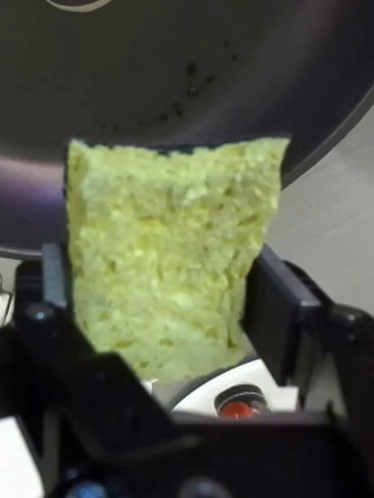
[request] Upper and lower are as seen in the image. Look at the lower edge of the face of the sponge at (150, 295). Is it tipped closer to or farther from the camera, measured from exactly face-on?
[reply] Farther.
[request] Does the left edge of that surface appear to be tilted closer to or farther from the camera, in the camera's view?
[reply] Closer.
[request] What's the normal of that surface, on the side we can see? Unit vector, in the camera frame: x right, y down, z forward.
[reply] x=0.32, y=0.38, z=-0.87
